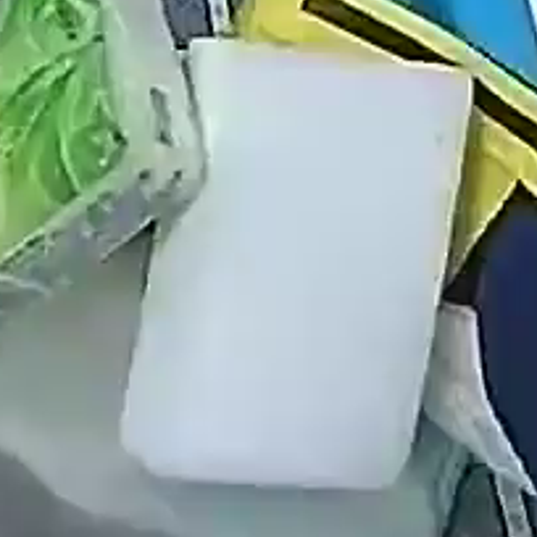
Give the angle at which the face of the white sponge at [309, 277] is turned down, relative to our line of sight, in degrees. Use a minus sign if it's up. 5
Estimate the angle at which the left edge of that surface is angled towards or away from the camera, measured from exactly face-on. Towards by 18°
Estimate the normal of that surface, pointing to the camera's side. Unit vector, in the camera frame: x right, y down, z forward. x=0.29, y=0.07, z=-0.95
